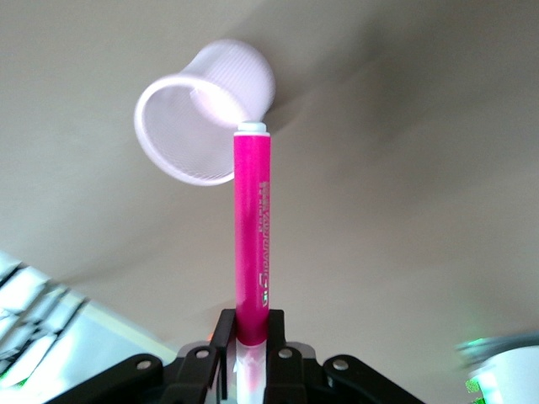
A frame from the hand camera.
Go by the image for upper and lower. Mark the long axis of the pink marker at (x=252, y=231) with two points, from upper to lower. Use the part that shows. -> (x=251, y=122) and (x=252, y=345)
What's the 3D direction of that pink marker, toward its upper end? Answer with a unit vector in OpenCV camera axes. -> (0.01, -0.97, -0.25)
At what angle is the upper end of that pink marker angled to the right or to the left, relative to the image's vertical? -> 0°
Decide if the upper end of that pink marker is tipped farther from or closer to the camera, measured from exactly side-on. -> Closer
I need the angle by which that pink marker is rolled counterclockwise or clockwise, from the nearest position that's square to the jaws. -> CW by 2°
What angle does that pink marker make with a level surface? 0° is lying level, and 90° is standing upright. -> 27°
